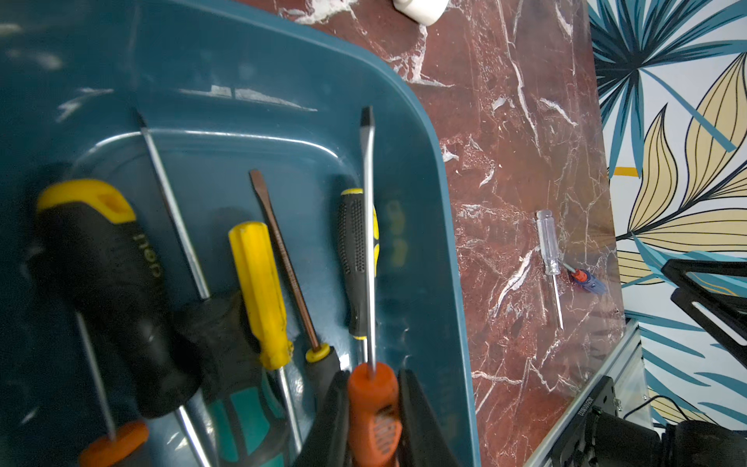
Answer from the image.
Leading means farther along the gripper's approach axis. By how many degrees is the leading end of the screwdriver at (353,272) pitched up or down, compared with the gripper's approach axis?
Up by 70°.
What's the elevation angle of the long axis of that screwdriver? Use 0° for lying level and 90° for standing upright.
7°.
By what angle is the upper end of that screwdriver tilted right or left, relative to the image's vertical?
Left by 4°.
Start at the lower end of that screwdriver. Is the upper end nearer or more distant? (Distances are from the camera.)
Nearer.
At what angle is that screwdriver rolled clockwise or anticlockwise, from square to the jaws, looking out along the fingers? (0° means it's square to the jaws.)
Anticlockwise by 4°.
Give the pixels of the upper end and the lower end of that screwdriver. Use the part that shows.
(347,188) and (360,362)
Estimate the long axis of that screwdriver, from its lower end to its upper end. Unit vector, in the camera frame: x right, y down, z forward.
[-0.07, -0.99, -0.12]
